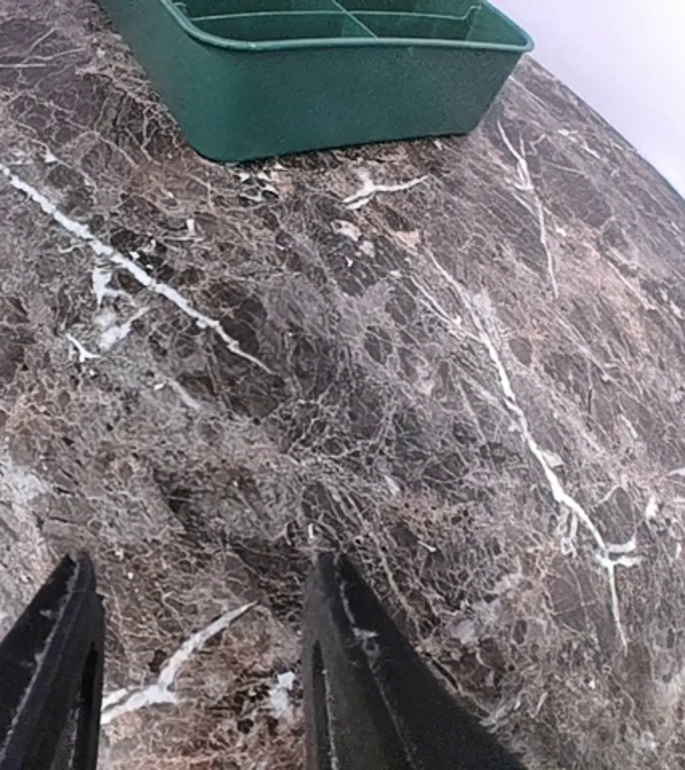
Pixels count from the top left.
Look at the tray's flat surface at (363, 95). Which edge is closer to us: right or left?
the left edge
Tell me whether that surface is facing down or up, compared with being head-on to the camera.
down
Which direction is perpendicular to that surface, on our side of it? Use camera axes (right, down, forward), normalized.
(0.41, 0.89, -0.19)
